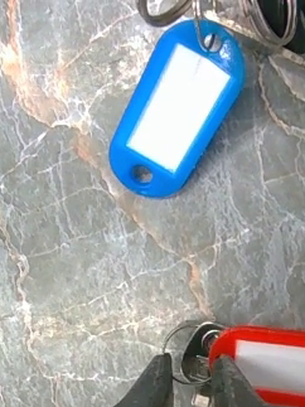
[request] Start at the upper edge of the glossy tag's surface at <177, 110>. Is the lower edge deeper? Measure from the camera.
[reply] yes
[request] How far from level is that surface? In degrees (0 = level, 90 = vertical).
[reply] 25 degrees
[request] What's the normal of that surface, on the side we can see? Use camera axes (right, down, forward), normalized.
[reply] [-0.27, 0.45, -0.86]
